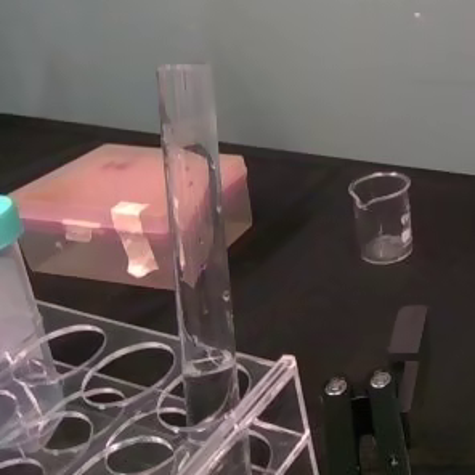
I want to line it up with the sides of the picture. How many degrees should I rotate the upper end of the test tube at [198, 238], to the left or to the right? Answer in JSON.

{"turn": "right", "degrees": 5}

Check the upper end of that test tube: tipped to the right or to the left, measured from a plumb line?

right

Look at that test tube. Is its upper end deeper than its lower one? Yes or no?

no

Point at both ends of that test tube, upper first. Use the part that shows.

[184, 64] and [215, 426]

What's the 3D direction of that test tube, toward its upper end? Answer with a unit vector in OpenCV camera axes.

x=-0.10, y=-0.94, z=-0.33

